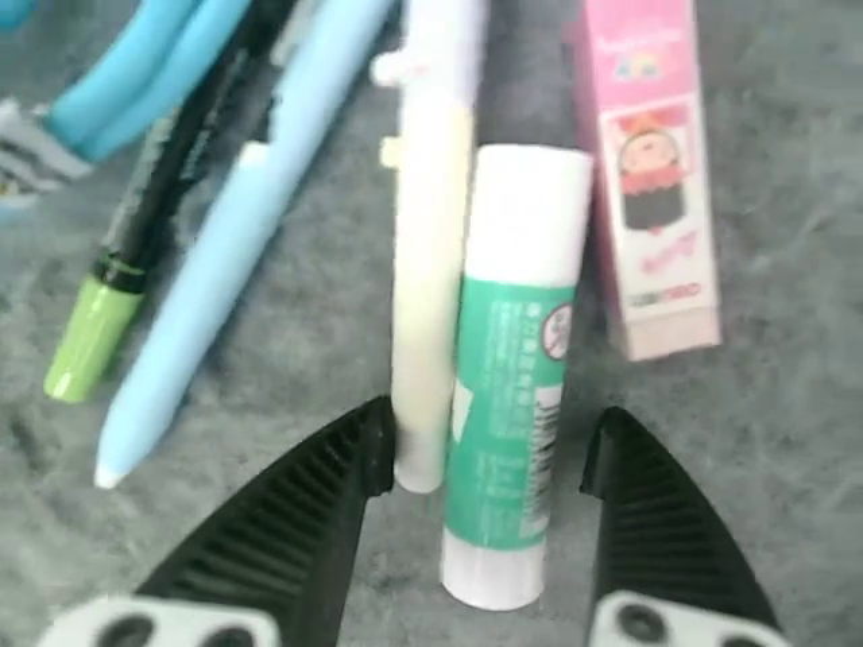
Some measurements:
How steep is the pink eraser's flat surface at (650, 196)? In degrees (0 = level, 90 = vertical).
1°.
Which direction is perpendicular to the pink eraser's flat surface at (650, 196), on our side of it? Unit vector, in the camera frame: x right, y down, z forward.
[-0.08, 0.19, -0.98]
